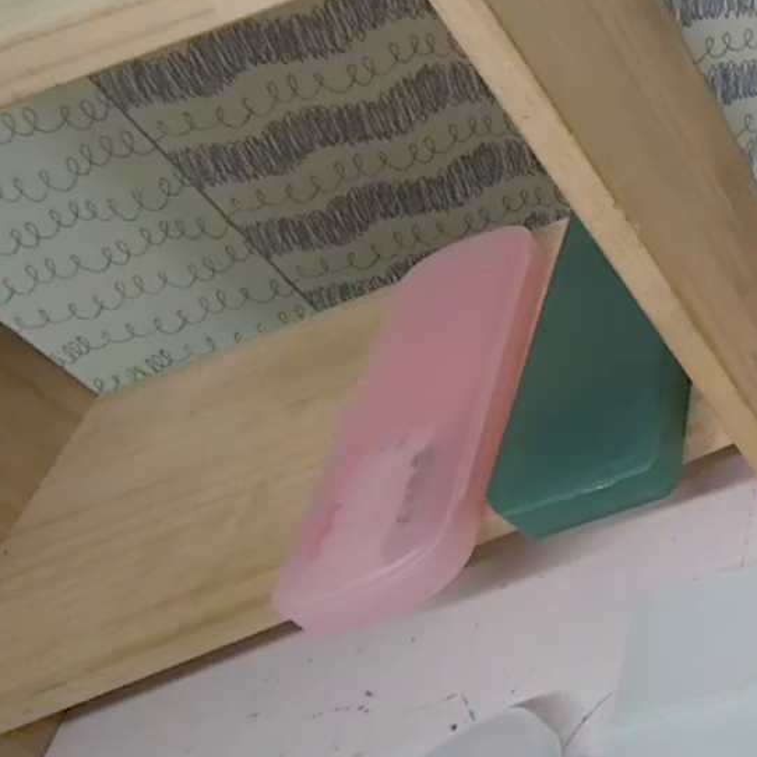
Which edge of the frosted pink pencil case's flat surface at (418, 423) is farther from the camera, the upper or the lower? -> upper
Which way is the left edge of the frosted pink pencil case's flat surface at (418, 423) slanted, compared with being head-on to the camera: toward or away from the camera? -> away
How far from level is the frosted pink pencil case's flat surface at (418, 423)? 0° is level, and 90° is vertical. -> 2 degrees
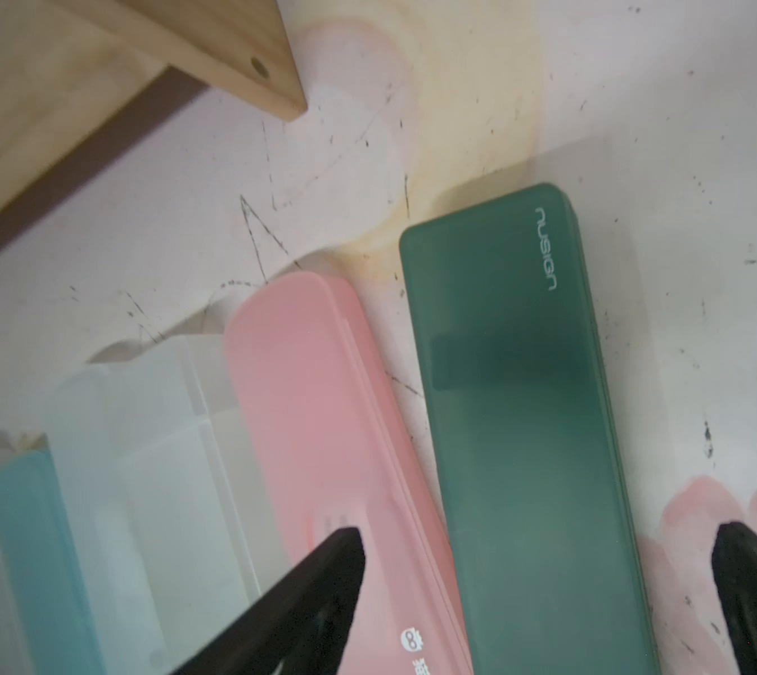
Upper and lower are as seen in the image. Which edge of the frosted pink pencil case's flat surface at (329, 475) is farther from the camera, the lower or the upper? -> lower
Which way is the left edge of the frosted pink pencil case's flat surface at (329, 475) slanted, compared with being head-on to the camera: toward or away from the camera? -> away
